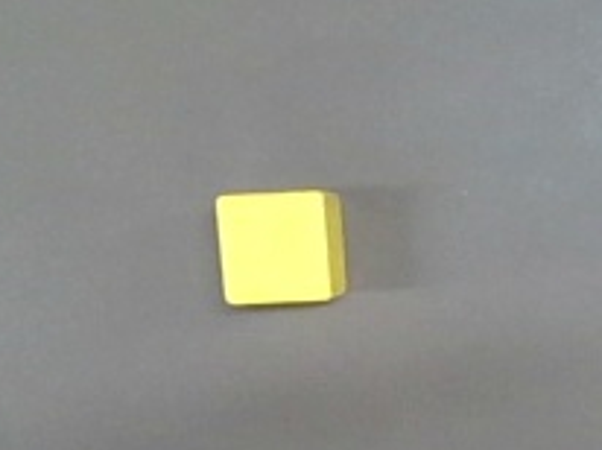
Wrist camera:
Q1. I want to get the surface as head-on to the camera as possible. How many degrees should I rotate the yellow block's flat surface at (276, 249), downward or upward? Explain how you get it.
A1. Normal (right, down, forward): (-0.20, 0.00, -0.98)
Result: Turn it upward by 1 deg

